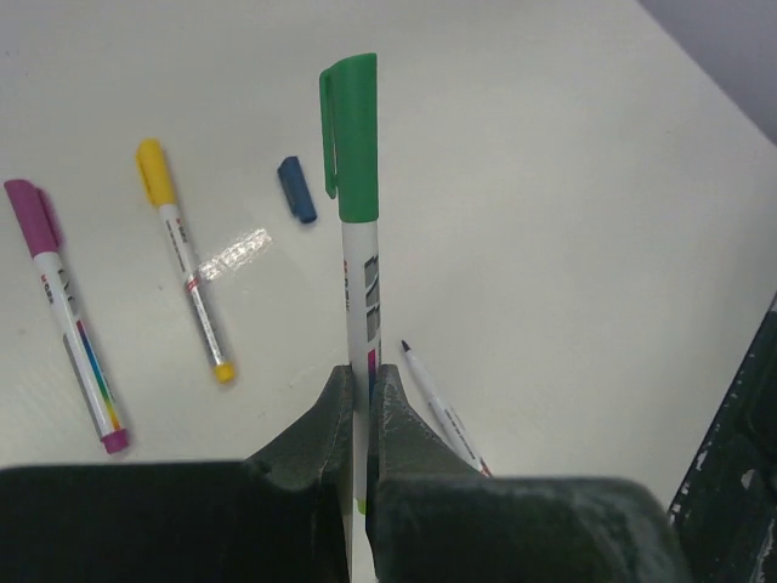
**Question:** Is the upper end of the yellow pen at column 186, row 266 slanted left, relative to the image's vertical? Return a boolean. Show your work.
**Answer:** Ends: upper column 144, row 139; lower column 225, row 382
Result: True

